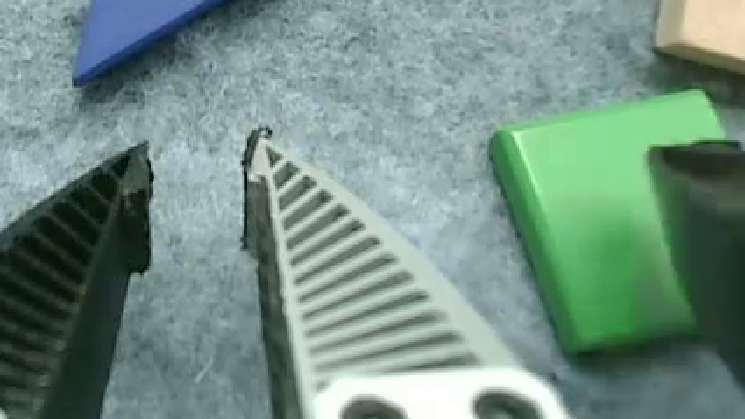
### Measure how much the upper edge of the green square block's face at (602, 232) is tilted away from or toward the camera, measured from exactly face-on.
toward by 2 degrees

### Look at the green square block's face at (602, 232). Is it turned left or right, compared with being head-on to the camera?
right

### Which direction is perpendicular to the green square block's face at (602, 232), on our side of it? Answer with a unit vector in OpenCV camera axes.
(0.08, 0.03, -1.00)

